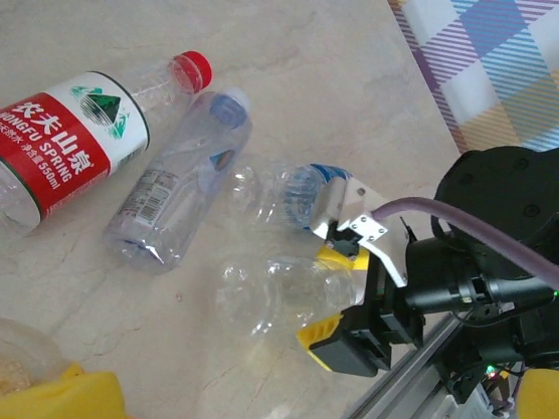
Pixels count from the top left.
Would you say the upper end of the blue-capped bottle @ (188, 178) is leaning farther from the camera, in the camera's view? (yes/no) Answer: yes
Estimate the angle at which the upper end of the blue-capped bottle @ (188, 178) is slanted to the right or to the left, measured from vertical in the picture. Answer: right by 31 degrees
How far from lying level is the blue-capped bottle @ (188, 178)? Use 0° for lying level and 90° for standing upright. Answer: 4 degrees
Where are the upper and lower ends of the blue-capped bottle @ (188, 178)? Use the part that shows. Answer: (240, 90) and (135, 267)
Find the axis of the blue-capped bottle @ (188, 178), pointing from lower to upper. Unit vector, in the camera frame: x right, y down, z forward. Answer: x=0.26, y=-0.71, z=0.65
